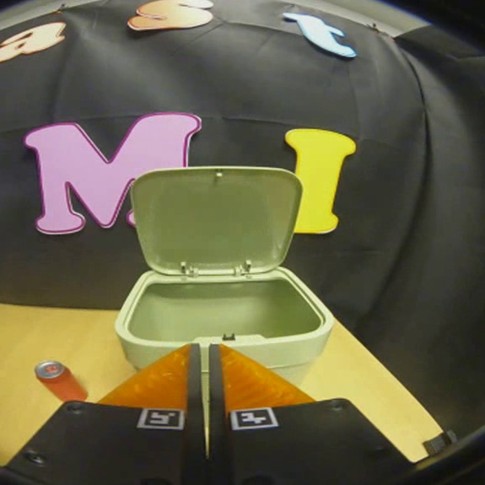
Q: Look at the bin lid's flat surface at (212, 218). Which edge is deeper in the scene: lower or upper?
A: The lower edge.
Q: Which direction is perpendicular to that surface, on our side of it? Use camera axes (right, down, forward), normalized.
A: (0.21, 0.42, -0.88)
